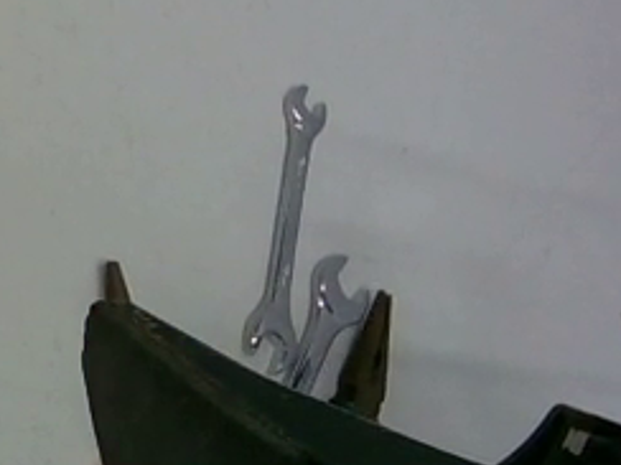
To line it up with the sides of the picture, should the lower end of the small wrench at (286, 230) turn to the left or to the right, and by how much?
Turn it right by 9°
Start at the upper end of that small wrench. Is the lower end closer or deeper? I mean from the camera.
Closer
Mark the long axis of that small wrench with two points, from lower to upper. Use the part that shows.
(263, 372) and (309, 85)
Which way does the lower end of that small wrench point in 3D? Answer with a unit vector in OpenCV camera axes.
x=-0.13, y=0.91, z=-0.39
